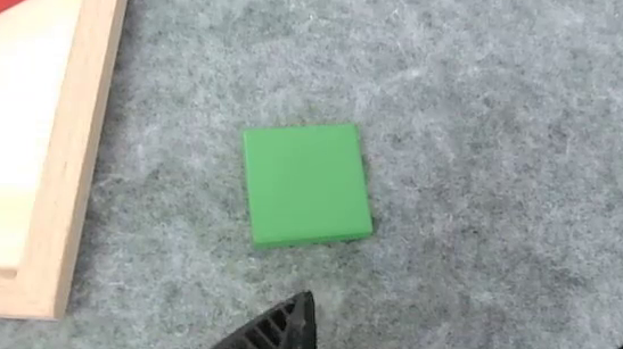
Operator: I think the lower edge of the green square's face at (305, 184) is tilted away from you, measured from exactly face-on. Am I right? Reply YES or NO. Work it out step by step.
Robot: Normal (right, down, forward): (0.11, -0.33, -0.94)
Result: NO
